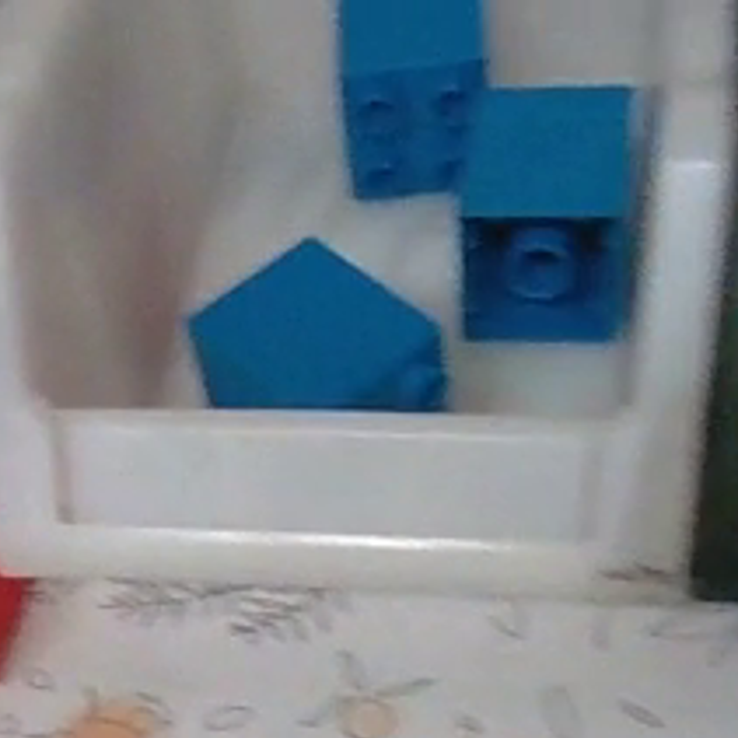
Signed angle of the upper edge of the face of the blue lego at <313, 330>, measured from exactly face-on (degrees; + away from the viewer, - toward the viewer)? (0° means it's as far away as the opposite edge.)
46

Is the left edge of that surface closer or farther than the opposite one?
farther

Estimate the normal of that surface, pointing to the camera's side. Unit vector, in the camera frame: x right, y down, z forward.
[-0.12, -0.69, -0.71]

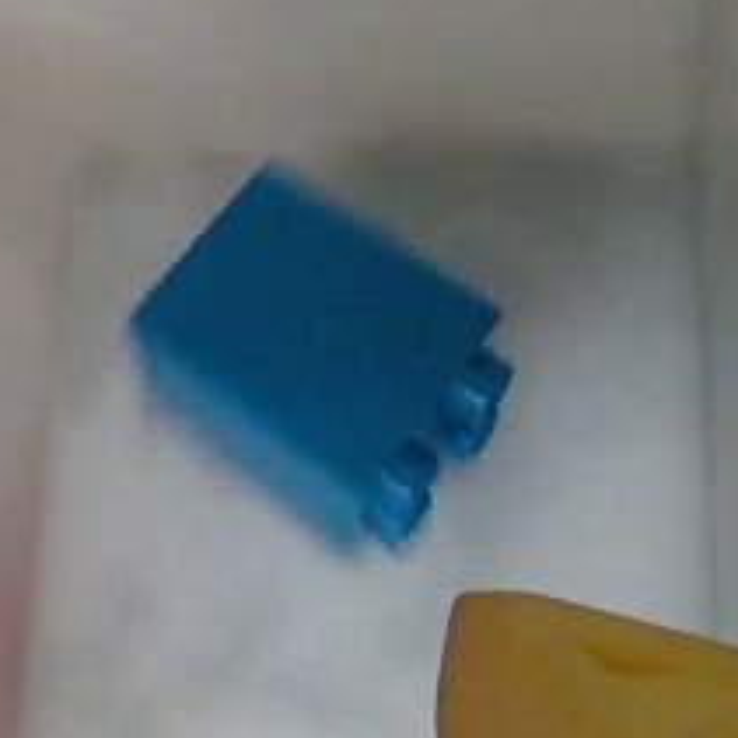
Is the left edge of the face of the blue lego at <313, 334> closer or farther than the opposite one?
farther

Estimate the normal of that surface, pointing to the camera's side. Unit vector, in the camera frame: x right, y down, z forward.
[-0.11, -0.15, -0.98]

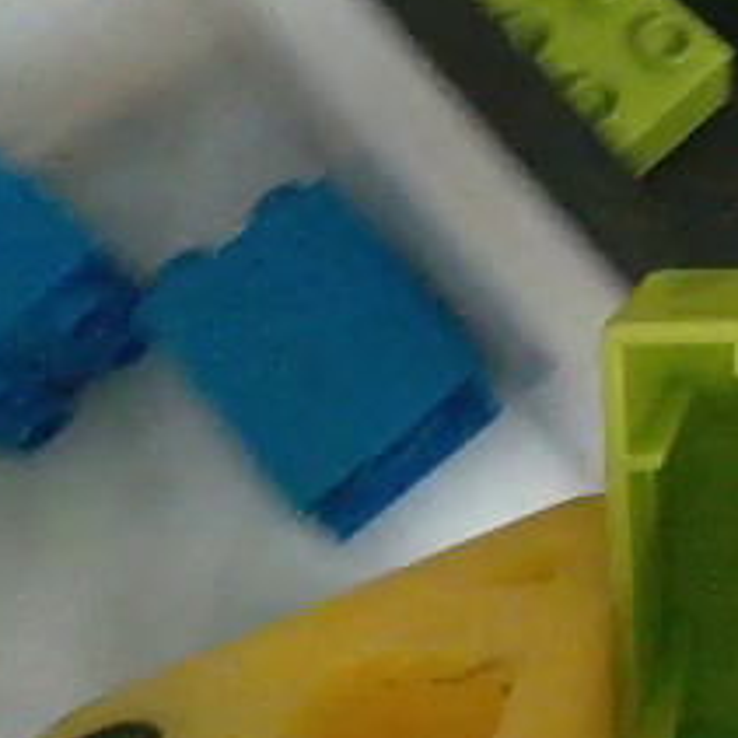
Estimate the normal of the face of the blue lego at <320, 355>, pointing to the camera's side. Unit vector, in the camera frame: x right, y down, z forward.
[-0.19, -0.24, -0.95]

